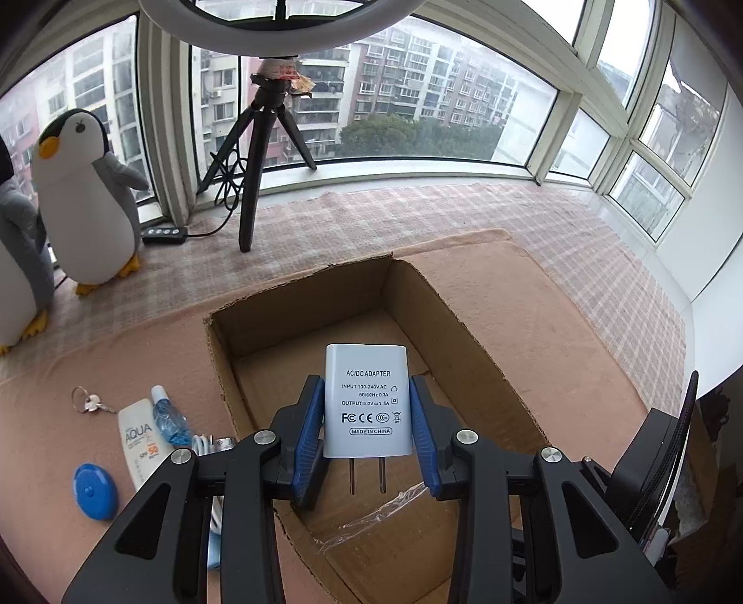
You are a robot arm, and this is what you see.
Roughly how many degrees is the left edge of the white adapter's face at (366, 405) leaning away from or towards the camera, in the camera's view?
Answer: towards by 8 degrees
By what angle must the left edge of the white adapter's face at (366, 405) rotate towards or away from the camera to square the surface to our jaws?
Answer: turn it away from the camera by 7 degrees
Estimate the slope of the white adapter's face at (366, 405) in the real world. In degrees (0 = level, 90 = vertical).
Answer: 16 degrees
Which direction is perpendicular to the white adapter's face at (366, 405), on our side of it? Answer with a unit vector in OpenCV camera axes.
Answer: [0.15, -0.39, -0.91]
